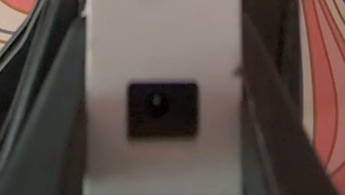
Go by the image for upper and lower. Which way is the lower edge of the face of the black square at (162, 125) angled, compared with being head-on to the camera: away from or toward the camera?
Away
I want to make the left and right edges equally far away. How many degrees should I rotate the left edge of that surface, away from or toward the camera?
Turn it 2° away from the camera
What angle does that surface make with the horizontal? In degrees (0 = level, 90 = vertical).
80°
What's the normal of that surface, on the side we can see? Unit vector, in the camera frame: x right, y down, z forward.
[0.05, 0.37, -0.93]
